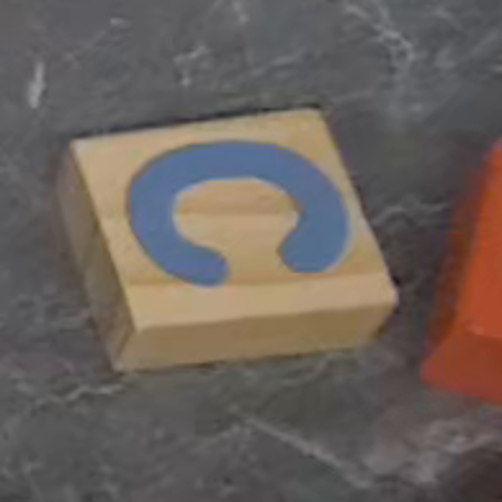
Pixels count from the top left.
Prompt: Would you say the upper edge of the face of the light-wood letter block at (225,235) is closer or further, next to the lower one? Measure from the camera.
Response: further

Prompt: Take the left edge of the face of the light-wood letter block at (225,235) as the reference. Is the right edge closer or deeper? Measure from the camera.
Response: deeper

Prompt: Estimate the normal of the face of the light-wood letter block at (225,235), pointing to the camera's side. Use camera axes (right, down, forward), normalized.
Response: [0.25, -0.46, -0.85]

